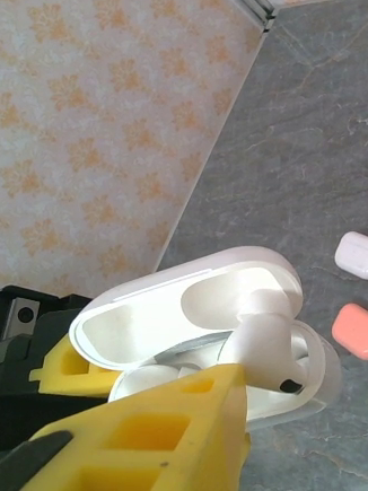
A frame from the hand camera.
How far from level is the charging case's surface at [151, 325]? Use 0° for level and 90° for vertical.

58 degrees

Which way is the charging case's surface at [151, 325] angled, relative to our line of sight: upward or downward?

down

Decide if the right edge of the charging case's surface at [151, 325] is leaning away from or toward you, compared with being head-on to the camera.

toward

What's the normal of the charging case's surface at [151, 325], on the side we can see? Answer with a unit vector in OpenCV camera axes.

x=-0.26, y=0.47, z=-0.85

